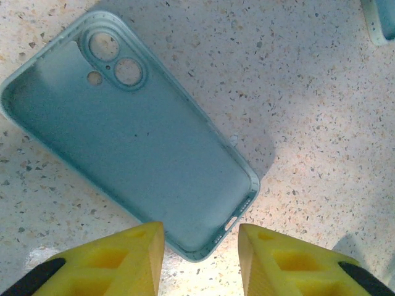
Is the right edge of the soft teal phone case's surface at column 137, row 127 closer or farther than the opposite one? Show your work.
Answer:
Normal (right, down, forward): (0.40, 0.08, -0.92)
Result: Farther
